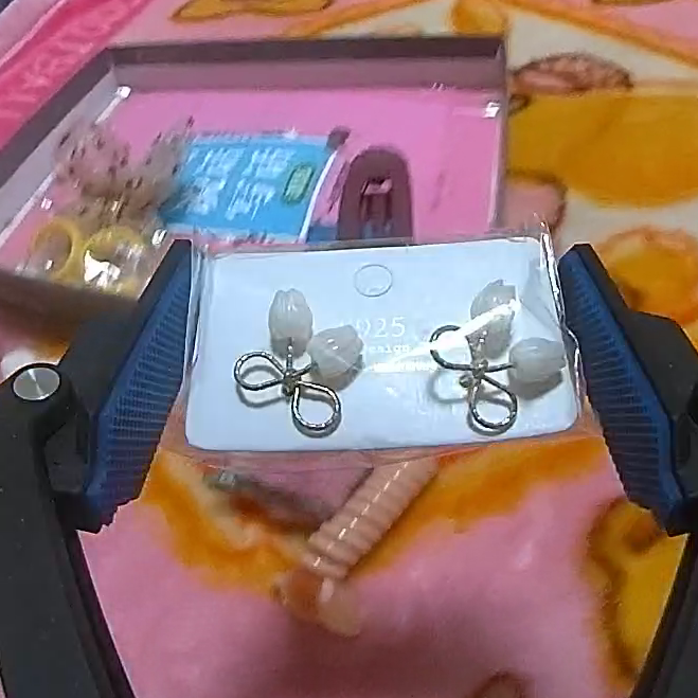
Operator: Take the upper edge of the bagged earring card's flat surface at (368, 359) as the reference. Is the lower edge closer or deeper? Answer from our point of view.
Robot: closer
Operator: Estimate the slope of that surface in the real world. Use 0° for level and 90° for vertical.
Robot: 16 degrees
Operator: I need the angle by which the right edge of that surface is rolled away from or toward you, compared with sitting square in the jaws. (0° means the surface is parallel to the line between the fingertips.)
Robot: toward by 3 degrees
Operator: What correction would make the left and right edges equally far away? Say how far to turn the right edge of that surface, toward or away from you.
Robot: turn it away from me by 4 degrees
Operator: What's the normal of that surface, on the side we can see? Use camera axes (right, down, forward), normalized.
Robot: (-0.09, -0.33, -0.94)
